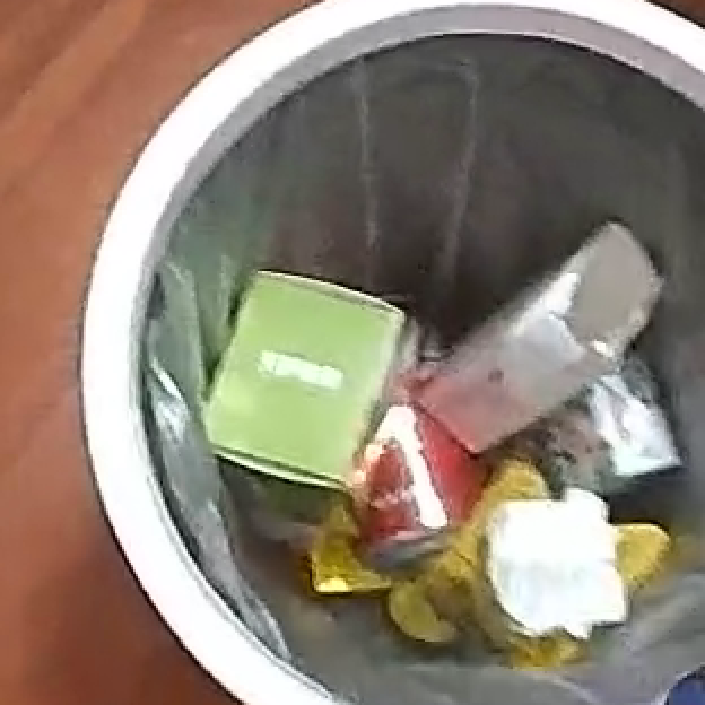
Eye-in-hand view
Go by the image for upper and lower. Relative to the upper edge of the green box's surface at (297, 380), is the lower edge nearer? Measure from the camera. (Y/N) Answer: Y
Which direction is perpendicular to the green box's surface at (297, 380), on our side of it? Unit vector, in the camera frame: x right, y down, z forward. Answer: (-0.06, -0.30, -0.95)
